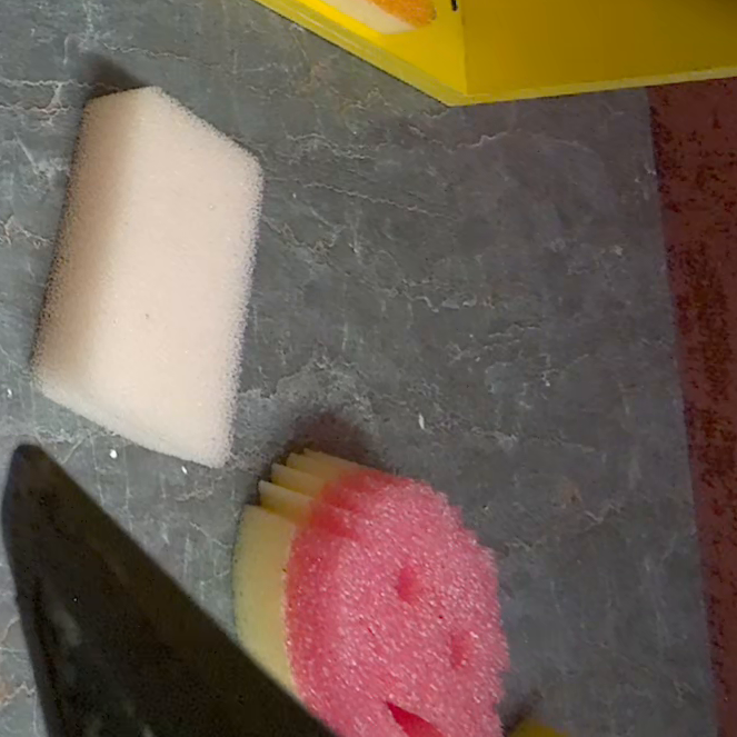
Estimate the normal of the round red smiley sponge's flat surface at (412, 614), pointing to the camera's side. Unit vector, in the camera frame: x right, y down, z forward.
x=0.88, y=0.04, z=-0.48

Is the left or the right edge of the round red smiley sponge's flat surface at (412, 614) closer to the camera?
Left.

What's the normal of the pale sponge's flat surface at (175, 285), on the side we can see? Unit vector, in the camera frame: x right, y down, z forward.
x=0.87, y=0.03, z=-0.50

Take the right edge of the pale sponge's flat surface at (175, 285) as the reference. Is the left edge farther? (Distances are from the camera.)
No.

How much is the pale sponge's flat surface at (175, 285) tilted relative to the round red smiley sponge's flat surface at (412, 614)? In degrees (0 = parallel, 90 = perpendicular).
1°.

